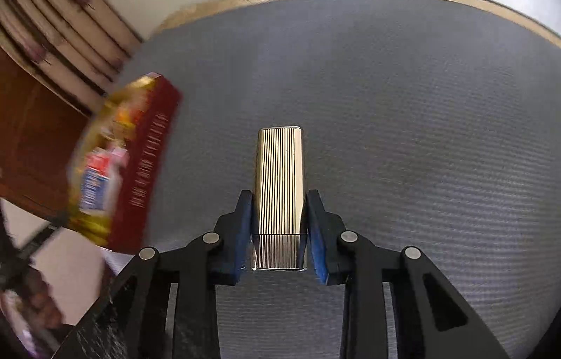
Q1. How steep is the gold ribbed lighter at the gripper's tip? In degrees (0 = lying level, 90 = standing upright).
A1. 4°

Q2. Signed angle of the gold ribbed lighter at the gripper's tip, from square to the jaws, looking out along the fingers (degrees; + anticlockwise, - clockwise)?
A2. -2

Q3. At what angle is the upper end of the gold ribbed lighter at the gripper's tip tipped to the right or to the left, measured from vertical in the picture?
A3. 2° right

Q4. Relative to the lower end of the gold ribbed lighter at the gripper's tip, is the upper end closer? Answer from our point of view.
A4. no

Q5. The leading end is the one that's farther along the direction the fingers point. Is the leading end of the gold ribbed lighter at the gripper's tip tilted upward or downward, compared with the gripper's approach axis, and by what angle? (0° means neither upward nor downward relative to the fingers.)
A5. 52° up

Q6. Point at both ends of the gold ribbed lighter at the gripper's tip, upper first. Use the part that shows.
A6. [281, 126] and [277, 270]

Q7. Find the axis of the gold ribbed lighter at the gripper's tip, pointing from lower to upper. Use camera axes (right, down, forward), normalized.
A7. [0.02, -0.97, 0.23]

